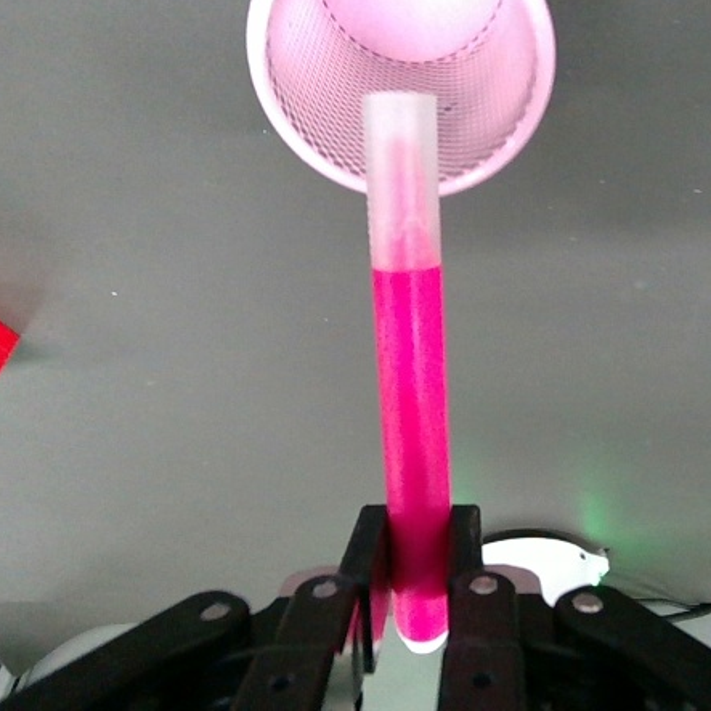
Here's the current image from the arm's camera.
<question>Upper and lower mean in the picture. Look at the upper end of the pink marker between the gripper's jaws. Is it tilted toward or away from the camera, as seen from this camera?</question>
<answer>Toward.</answer>
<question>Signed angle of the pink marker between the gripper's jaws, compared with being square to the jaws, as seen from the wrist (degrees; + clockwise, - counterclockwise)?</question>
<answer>-1</answer>
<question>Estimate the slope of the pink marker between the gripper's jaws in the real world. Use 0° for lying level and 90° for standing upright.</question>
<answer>35 deg.</answer>
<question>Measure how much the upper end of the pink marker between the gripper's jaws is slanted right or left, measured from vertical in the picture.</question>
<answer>3 deg left.</answer>
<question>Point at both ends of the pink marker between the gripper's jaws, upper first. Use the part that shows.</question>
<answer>column 399, row 93 and column 426, row 652</answer>
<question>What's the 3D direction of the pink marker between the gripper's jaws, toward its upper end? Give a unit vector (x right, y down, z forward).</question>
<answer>x=-0.07, y=-0.97, z=-0.25</answer>
